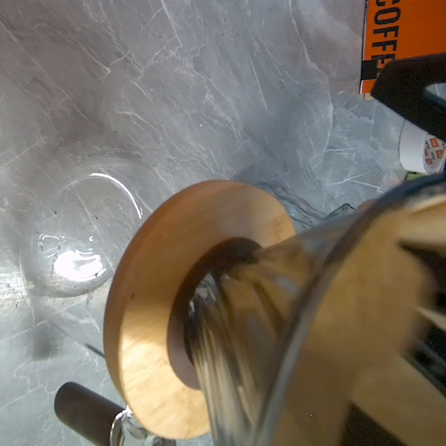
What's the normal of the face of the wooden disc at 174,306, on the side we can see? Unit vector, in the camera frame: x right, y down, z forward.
(0.74, 0.25, -0.62)

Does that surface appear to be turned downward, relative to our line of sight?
Yes

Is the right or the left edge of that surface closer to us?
The left edge

